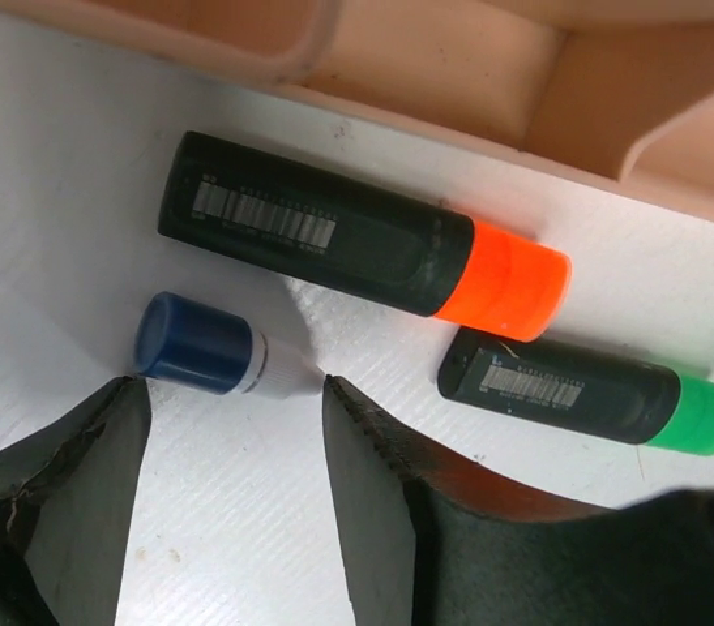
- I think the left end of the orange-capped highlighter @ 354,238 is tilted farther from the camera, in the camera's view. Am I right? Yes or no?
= no
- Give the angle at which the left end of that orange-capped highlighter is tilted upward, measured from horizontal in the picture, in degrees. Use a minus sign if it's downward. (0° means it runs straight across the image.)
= 16
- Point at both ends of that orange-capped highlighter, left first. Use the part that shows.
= 166,184 and 562,298
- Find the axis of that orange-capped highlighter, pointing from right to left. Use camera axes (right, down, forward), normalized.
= (-0.88, -0.23, -0.41)
